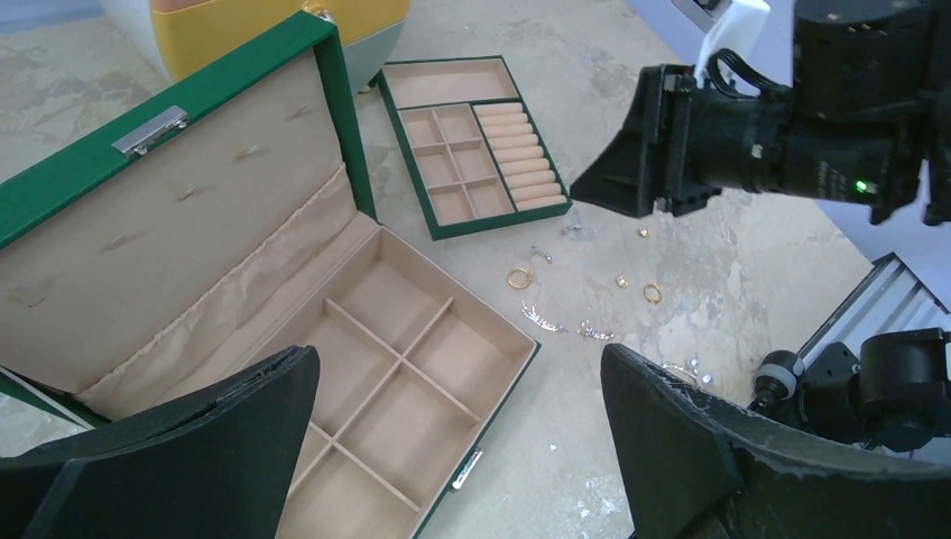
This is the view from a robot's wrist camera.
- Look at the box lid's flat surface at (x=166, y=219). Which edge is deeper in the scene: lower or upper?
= Lower
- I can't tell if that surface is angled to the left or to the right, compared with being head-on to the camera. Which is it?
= Right
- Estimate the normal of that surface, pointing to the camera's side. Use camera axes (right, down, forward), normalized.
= x=0.87, y=0.44, z=-0.24
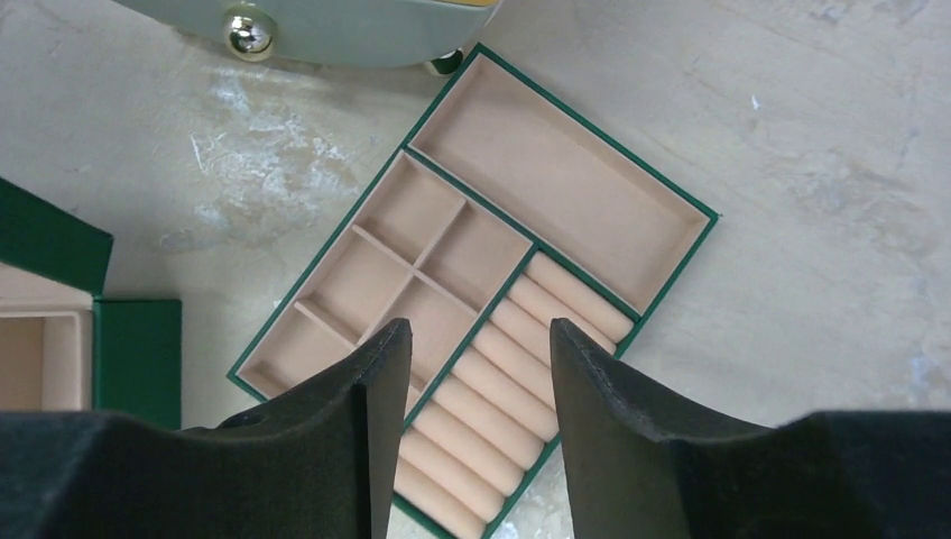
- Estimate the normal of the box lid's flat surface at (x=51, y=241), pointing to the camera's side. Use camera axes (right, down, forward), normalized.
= x=1.00, y=0.01, z=-0.06
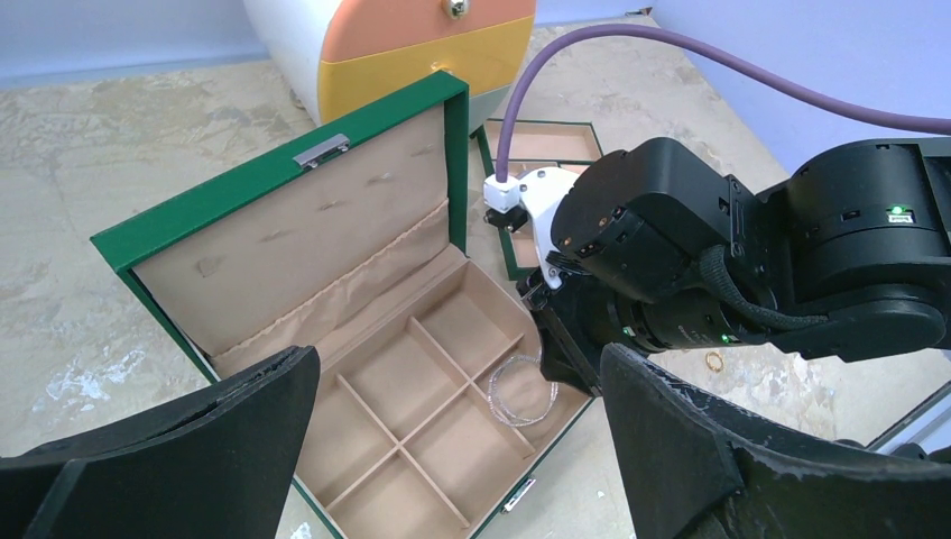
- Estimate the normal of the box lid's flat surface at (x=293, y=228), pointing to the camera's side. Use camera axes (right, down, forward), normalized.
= x=0.77, y=0.52, z=-0.38
